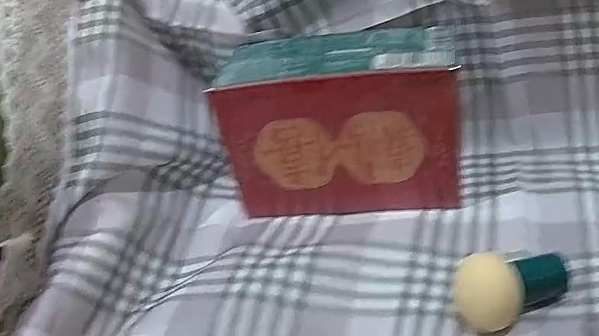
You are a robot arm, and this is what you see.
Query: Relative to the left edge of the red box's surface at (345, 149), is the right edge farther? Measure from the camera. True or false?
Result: False
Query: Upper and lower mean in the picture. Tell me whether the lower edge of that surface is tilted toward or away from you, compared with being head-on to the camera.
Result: Away
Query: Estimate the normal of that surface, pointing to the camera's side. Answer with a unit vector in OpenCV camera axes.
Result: x=-0.20, y=0.56, z=-0.80
